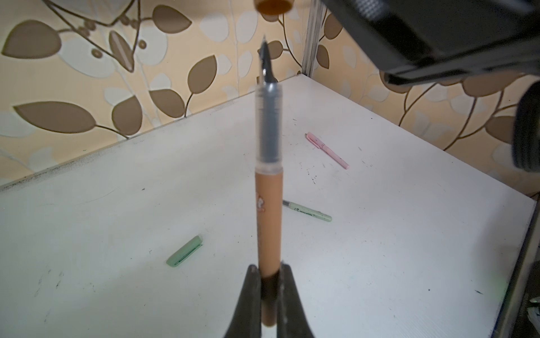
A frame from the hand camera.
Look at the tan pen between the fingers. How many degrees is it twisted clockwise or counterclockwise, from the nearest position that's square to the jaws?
0 degrees
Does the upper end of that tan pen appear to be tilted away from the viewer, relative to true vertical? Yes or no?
Yes
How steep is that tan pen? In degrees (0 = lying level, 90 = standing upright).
57 degrees
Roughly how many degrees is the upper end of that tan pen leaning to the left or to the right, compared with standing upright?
2 degrees left
